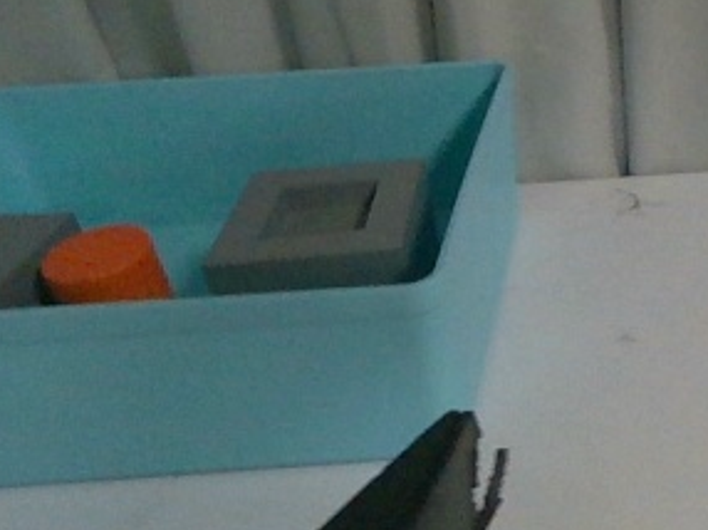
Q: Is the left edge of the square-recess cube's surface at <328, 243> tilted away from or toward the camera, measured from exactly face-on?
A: away from the camera
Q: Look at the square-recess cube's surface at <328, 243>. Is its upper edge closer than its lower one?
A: nope
